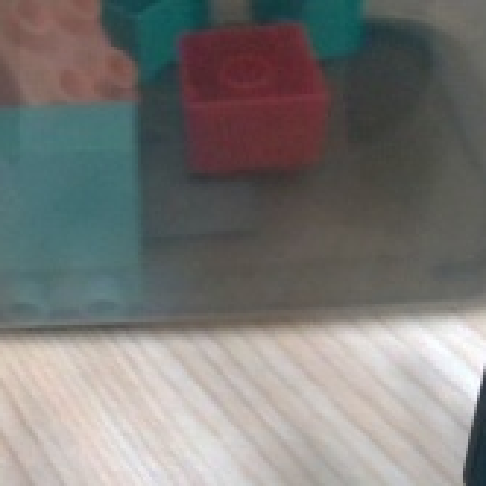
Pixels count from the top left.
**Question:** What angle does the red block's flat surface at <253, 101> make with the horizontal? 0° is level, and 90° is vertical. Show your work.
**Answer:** Normal (right, down, forward): [0.09, 0.78, -0.62]
Up: [0.05, -0.71, -0.70]
Result: 84 degrees.

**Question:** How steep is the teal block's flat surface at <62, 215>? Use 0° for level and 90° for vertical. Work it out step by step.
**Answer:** Normal (right, down, forward): [0.09, 0.76, -0.65]
Up: [0.05, -0.71, -0.70]
Result: 85 degrees.

